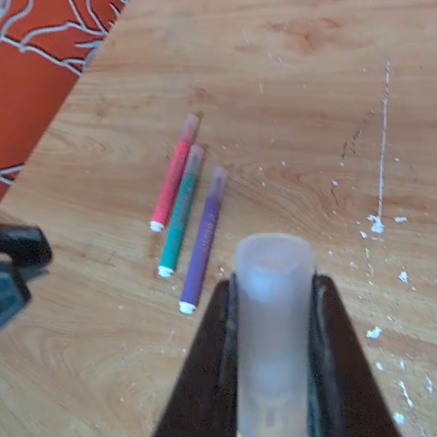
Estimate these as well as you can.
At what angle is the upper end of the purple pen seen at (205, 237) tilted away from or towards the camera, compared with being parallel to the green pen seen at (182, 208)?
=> 3° towards the camera
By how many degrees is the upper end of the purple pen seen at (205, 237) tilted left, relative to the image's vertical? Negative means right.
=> -14
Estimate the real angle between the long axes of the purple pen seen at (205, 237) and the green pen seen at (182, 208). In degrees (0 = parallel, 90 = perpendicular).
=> 4°
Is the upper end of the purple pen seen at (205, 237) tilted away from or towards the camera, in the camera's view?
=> away from the camera
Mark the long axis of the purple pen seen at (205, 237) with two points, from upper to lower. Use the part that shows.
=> (222, 167) and (186, 314)
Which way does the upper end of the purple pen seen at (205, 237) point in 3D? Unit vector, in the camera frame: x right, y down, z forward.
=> (0.22, -0.91, 0.35)
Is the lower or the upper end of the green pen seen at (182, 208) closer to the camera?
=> the lower end
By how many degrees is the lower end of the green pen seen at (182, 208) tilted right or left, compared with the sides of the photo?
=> 14° left
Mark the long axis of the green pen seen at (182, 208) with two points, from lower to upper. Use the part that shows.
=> (164, 277) and (198, 146)
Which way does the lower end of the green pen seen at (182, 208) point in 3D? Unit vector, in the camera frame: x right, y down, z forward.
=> (-0.18, 0.90, -0.39)
